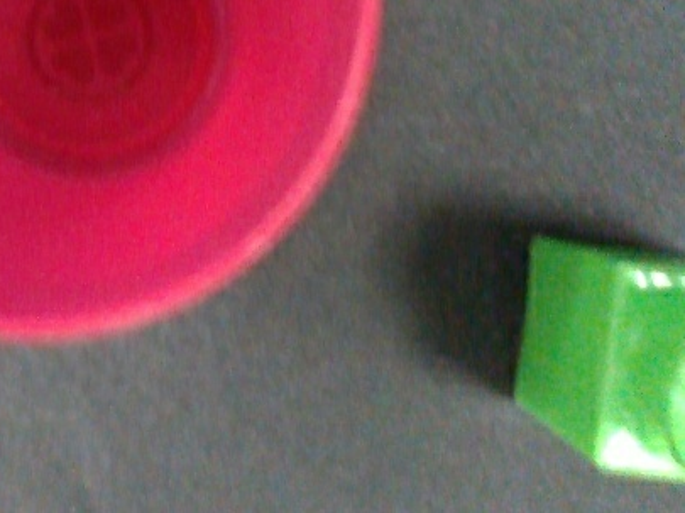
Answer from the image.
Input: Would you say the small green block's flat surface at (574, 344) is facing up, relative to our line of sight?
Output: yes
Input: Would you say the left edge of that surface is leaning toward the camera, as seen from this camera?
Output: no
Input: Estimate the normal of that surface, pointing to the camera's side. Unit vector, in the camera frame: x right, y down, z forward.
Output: x=-0.98, y=-0.12, z=-0.18
